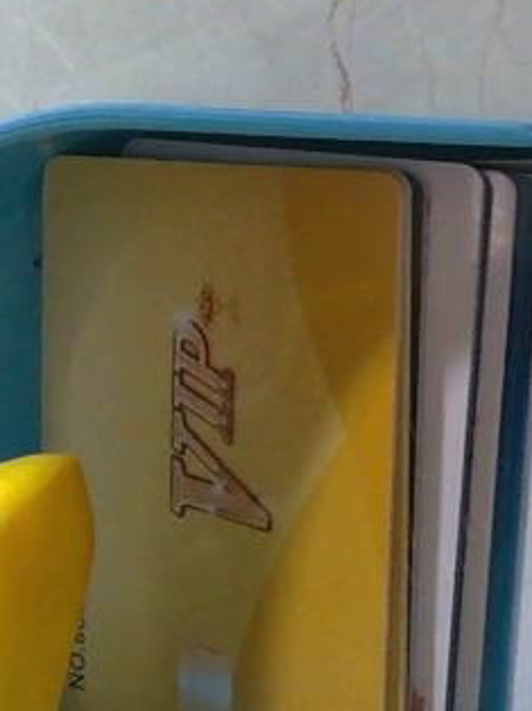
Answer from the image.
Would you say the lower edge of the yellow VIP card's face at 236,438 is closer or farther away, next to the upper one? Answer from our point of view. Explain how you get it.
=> Normal (right, down, forward): [-0.36, 0.25, -0.90]
Result: Farther away.
